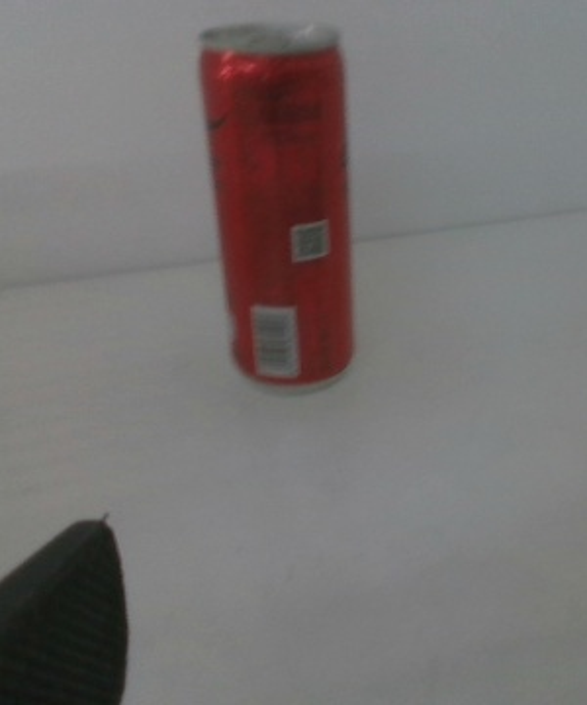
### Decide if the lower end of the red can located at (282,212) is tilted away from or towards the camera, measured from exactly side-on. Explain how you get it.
Ends: lower (293,388); upper (271,23)
Axis, upper to lower (right, down, forward): x=0.05, y=0.81, z=0.58
Result: away from the camera

